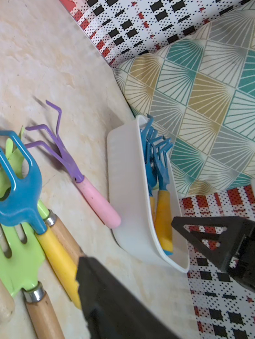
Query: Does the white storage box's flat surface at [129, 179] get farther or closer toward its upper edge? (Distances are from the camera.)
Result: Farther
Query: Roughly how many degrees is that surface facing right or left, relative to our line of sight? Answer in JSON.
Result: {"direction": "left", "degrees": 38}
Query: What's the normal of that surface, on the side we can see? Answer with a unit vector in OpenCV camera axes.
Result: (-0.58, -0.37, -0.73)
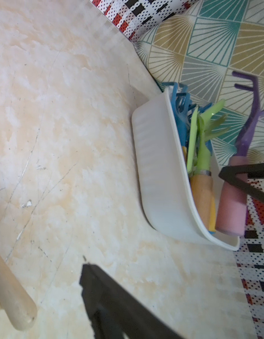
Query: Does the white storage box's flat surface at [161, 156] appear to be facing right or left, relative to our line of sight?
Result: Left
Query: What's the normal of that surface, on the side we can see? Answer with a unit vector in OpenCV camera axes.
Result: (-0.65, -0.27, -0.71)
